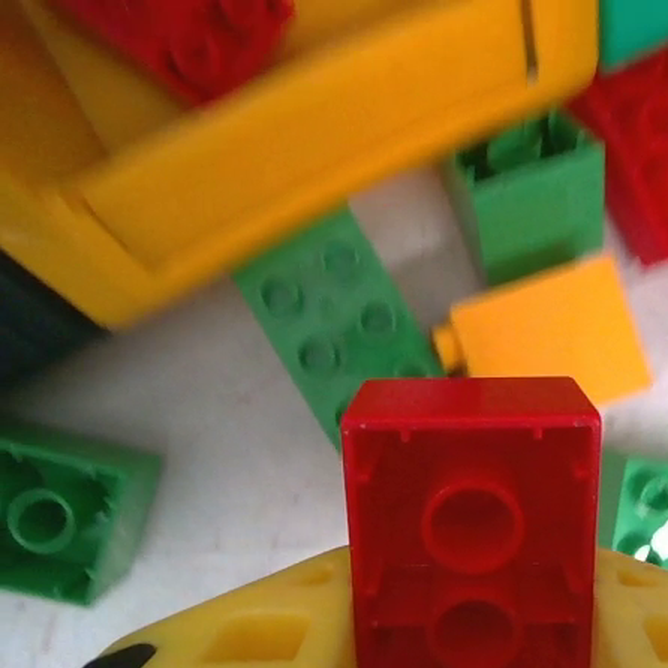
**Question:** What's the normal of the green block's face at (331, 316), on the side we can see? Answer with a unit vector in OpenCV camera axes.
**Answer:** x=-0.13, y=-0.05, z=-0.99

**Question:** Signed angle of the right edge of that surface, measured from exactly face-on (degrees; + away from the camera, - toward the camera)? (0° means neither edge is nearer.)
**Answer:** -8

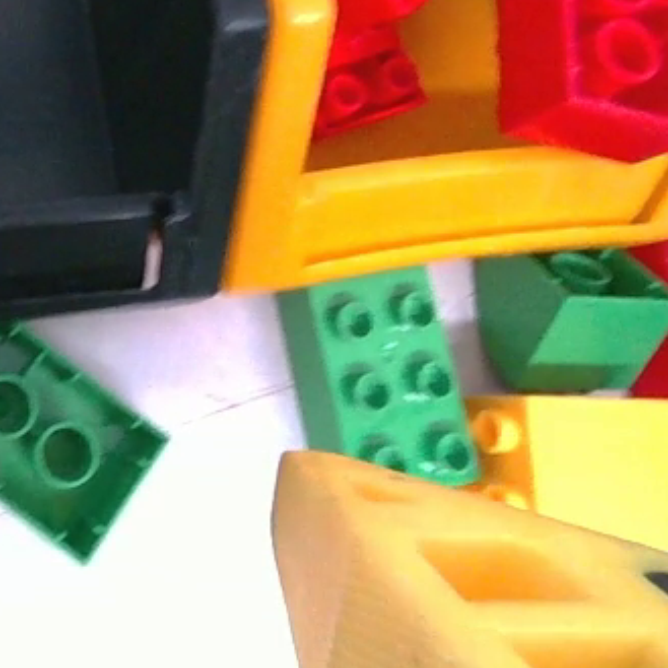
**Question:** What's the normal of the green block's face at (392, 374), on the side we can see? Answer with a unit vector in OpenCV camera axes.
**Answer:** x=0.45, y=-0.09, z=-0.89

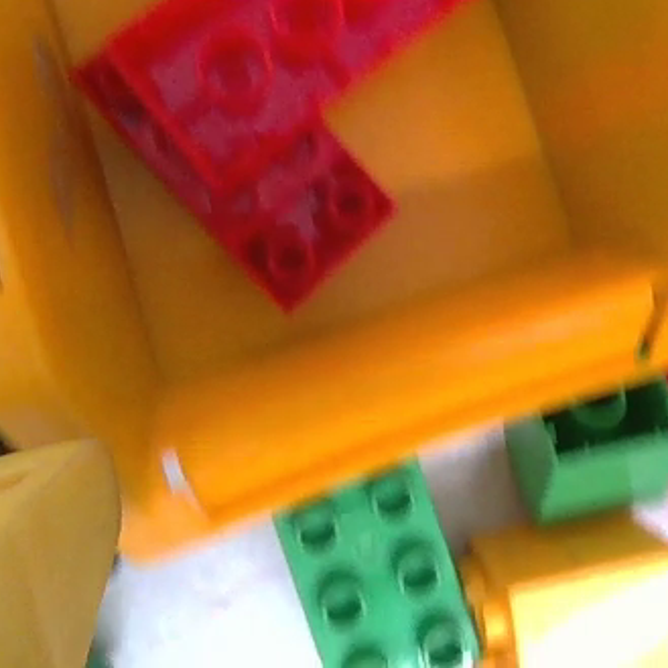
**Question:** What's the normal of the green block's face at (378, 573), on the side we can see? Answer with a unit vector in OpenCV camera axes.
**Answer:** x=0.11, y=0.09, z=-0.99

